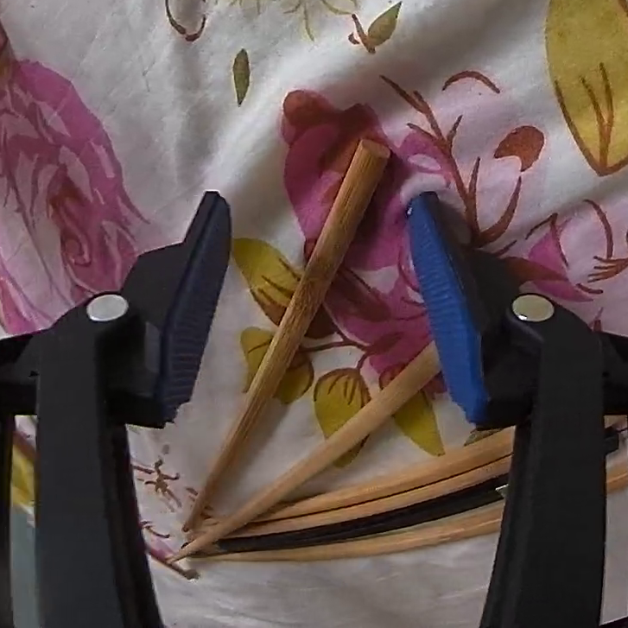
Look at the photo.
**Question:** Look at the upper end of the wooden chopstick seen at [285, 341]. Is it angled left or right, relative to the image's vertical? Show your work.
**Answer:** Ends: upper [377, 142]; lower [187, 530]
Result: right

